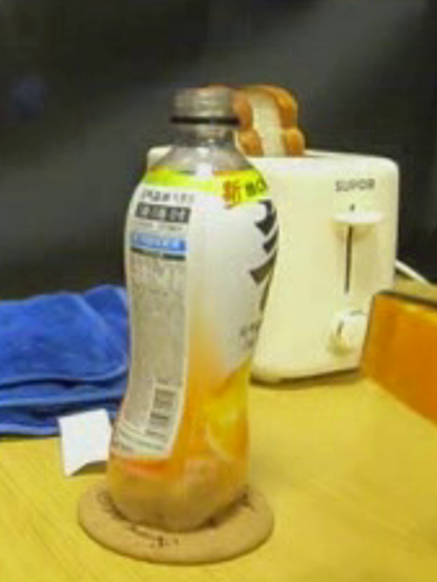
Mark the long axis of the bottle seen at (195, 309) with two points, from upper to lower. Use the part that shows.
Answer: (198, 86) and (169, 531)
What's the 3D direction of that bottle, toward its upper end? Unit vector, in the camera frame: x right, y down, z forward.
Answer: [0.04, -0.99, -0.16]
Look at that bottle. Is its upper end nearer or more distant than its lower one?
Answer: nearer
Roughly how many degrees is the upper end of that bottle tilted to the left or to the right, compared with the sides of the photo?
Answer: 4° right
